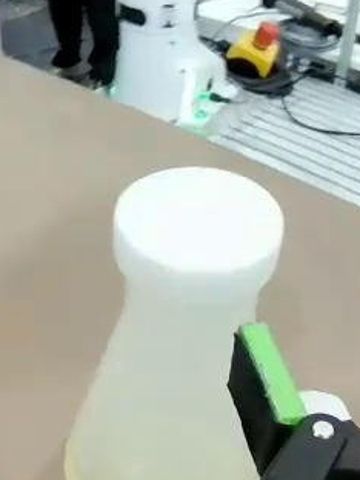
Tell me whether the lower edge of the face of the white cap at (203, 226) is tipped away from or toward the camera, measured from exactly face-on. toward
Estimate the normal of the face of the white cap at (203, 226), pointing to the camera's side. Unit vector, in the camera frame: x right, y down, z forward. x=0.06, y=-0.78, z=-0.63
